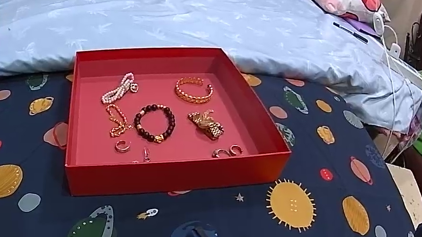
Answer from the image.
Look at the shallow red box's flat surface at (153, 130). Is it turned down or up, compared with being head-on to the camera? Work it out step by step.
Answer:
Normal (right, down, forward): (0.20, -0.76, -0.62)
Result: up
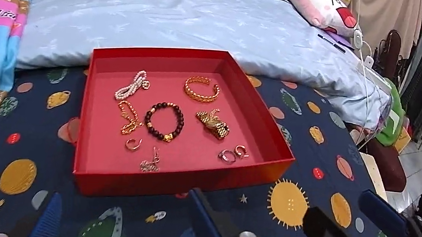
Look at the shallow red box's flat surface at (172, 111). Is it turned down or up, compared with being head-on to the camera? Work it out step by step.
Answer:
Normal (right, down, forward): (0.26, -0.70, -0.67)
Result: up
